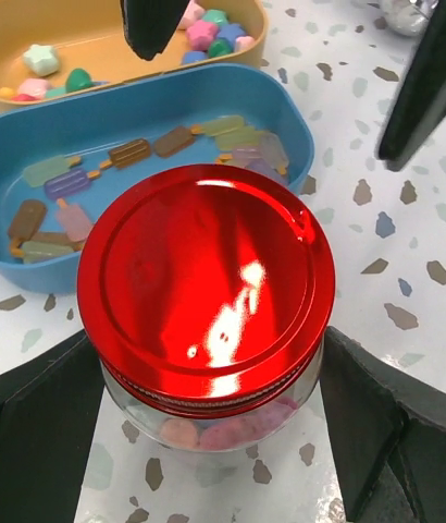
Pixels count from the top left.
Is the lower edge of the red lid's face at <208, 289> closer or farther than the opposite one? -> closer
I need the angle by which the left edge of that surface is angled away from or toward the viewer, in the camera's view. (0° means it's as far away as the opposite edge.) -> away from the viewer by 3 deg
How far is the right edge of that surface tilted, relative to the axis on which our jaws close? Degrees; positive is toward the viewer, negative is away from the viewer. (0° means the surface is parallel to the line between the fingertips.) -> 0
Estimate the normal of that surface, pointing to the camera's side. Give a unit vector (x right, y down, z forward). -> x=-0.01, y=-0.44, z=-0.90
